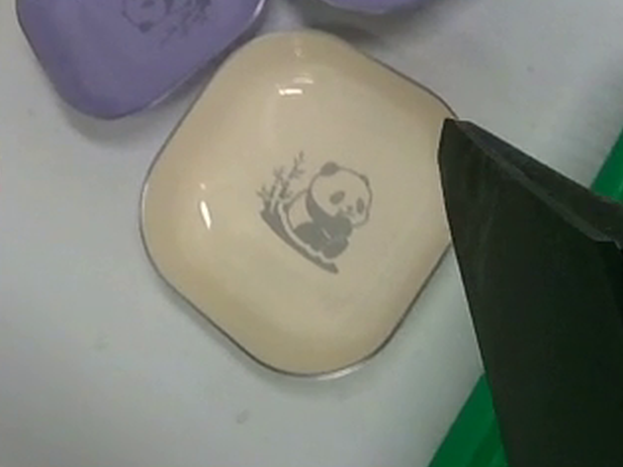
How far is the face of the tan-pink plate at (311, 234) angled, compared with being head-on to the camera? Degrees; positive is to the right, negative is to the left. -17
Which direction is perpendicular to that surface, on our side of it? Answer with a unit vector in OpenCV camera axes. x=-0.28, y=-0.14, z=-0.95
